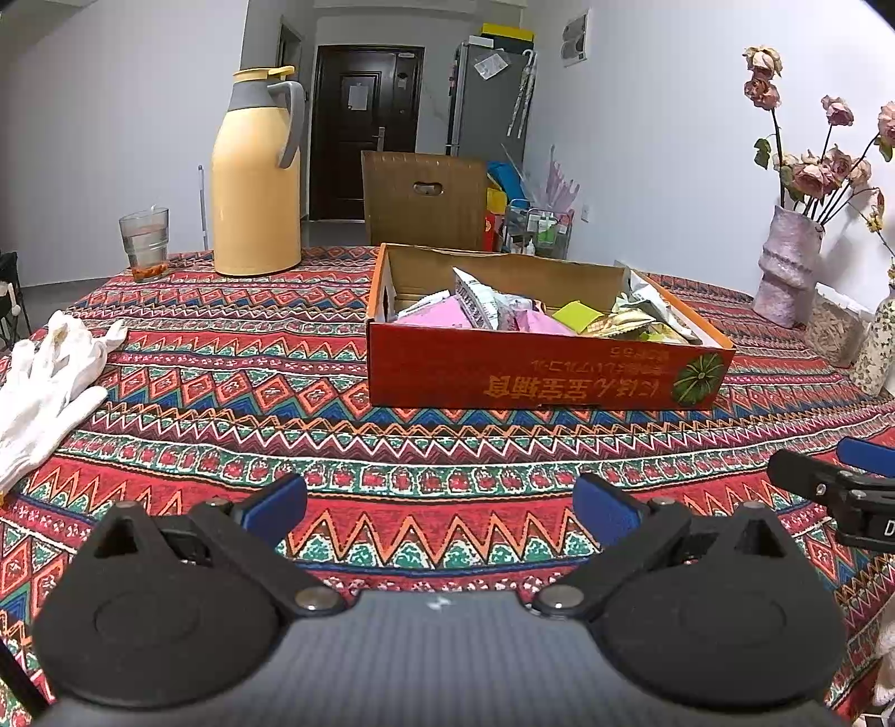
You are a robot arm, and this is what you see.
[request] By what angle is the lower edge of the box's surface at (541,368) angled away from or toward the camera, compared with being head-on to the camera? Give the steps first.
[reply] Normal (right, down, forward): (0.09, 0.55, -0.83)
Result: 36 degrees away
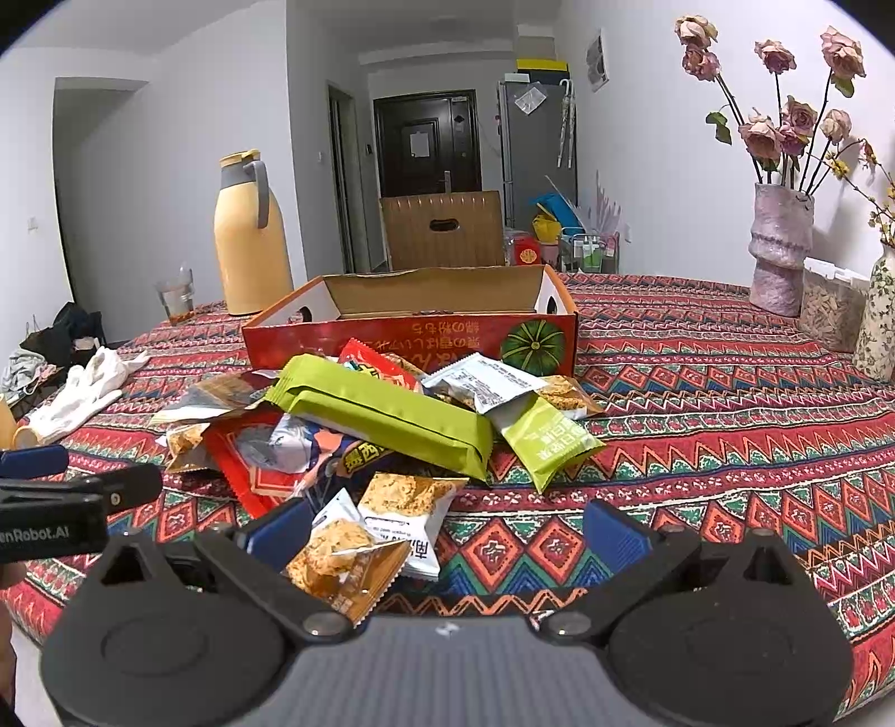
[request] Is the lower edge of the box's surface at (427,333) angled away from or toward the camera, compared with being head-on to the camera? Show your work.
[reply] Normal (right, down, forward): (-0.10, 0.46, -0.88)
Result: away
